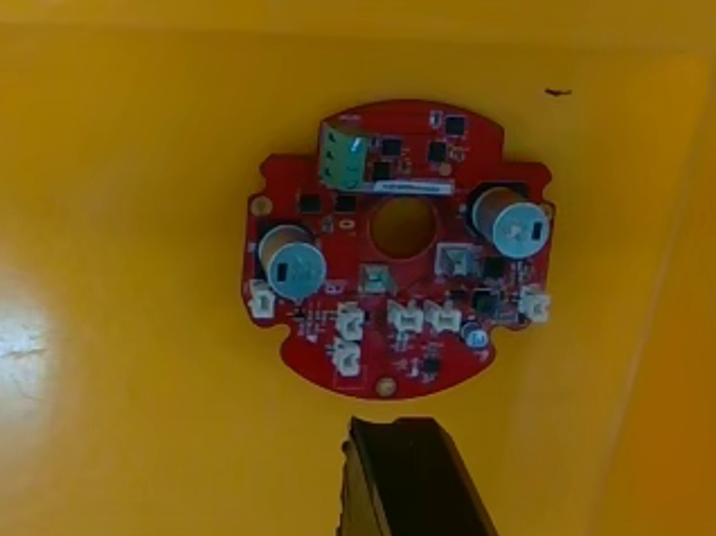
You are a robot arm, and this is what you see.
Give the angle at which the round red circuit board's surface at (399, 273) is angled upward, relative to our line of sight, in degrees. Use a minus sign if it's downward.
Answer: -23
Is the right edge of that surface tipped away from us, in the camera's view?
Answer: Yep
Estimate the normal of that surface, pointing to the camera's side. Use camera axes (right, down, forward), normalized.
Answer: x=0.28, y=0.37, z=-0.89
